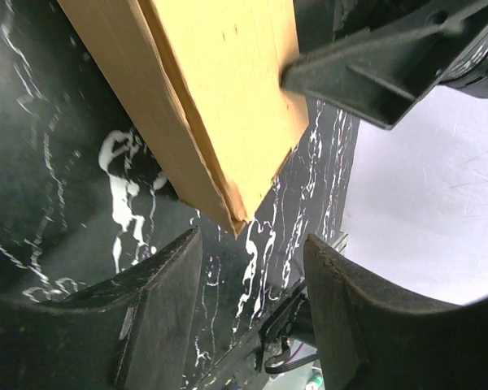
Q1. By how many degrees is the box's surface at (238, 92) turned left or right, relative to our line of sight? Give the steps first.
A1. Normal (right, down, forward): (0.84, 0.22, -0.50)
Result: 56° right

